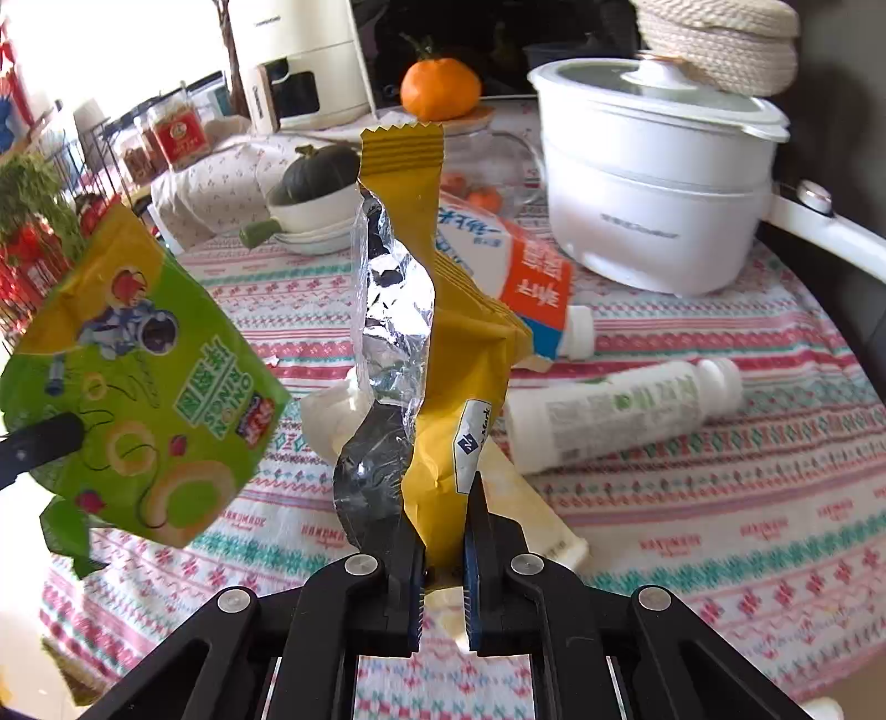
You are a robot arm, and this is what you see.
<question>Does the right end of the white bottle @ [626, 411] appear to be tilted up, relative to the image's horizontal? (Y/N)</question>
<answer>Y</answer>
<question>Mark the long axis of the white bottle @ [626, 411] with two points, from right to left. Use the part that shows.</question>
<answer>[741, 380] and [507, 436]</answer>
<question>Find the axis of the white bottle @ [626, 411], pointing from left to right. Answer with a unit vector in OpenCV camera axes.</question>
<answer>x=0.98, y=-0.18, z=-0.02</answer>
